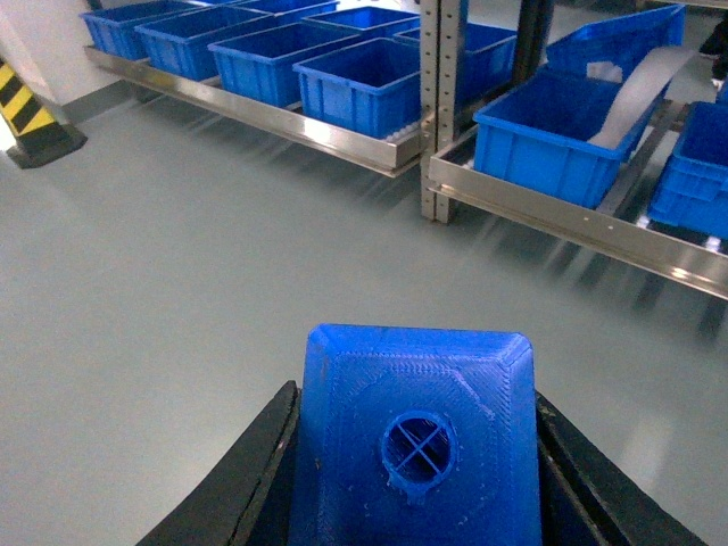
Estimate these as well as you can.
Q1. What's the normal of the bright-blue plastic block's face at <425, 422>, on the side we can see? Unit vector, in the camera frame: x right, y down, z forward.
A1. (-0.11, -0.26, -0.96)

